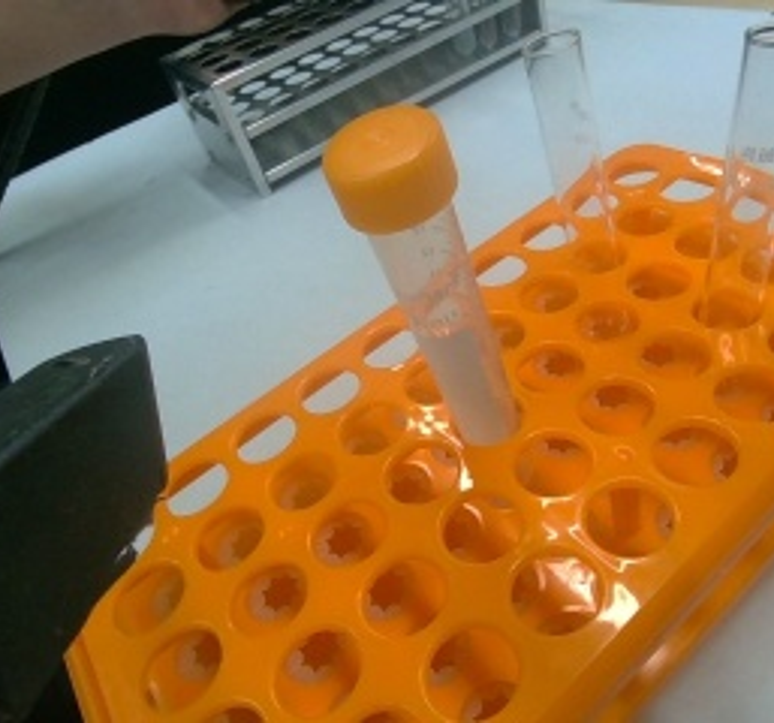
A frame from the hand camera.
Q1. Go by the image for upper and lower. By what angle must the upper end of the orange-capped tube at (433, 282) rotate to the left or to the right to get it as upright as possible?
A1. turn it 3 degrees to the right

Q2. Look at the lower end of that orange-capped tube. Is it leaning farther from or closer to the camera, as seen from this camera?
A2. farther from the camera

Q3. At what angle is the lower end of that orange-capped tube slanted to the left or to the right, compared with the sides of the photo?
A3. 21 degrees to the right

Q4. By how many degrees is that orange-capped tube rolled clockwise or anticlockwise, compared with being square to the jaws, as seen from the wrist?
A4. 18 degrees anticlockwise

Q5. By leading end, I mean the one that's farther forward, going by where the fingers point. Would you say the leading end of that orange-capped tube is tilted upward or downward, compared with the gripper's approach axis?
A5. downward

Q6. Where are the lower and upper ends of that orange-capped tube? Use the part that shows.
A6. (494, 443) and (368, 113)

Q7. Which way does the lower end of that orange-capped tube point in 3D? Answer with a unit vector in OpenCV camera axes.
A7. (0.31, 0.59, 0.75)

